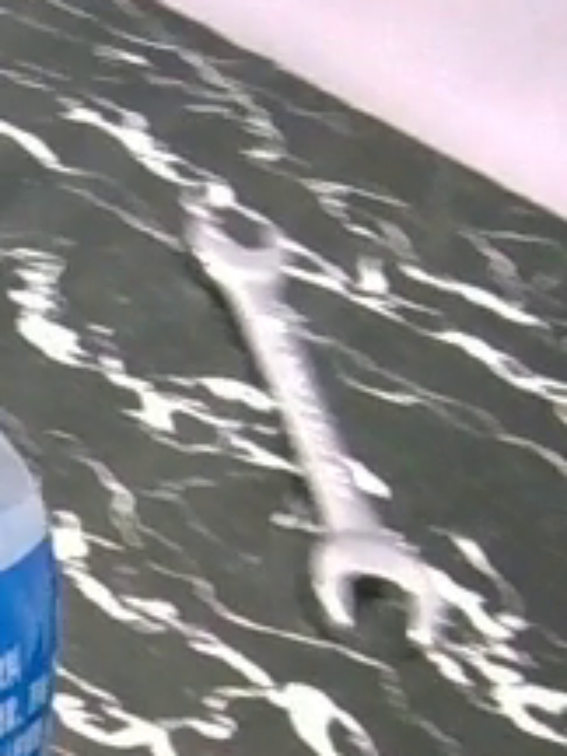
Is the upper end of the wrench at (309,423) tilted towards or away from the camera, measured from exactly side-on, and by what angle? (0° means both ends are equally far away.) 41° away
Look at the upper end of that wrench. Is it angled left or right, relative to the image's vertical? left
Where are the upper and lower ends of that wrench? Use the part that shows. (215,186) and (401,656)
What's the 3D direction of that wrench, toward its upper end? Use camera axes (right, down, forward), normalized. x=-0.29, y=-0.69, z=0.67
